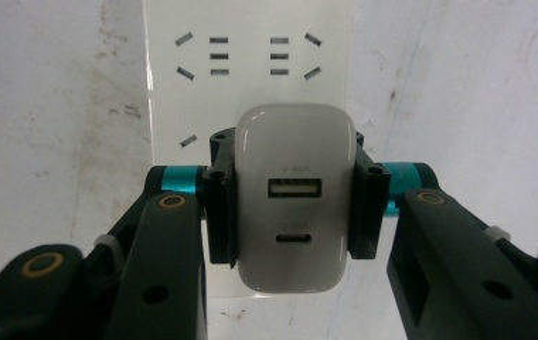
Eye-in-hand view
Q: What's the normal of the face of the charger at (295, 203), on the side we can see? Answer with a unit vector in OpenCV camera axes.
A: x=0.01, y=0.21, z=-0.98
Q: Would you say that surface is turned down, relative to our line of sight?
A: yep
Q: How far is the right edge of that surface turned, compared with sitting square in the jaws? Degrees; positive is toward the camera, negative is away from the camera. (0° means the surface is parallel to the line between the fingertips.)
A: 1
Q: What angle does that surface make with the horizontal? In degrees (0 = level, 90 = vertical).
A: 5°
